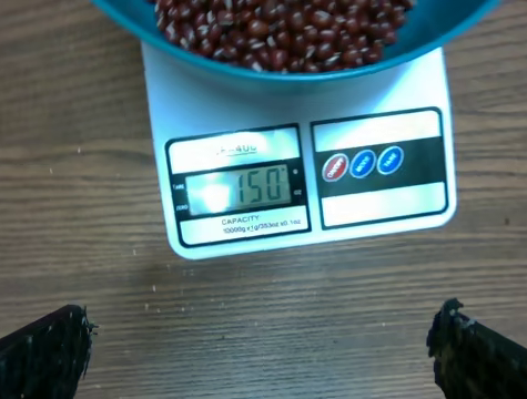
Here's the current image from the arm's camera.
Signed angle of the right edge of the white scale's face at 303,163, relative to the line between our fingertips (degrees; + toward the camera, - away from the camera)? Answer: -2
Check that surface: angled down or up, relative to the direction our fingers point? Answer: Up.
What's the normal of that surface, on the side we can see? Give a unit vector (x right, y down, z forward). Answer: [0.02, 0.08, -1.00]
